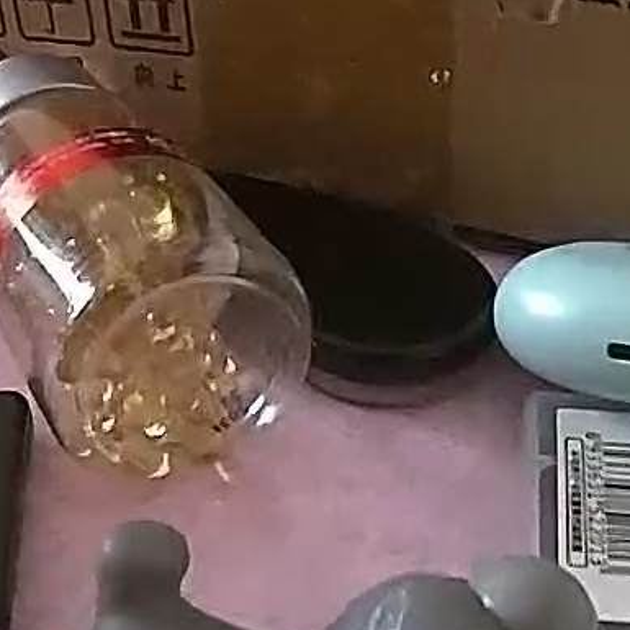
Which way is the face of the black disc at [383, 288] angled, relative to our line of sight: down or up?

Up.

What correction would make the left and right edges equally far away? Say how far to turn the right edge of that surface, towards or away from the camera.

Turn it 1° away from the camera.

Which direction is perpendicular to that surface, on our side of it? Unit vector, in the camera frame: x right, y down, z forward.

x=-0.05, y=-0.75, z=-0.66

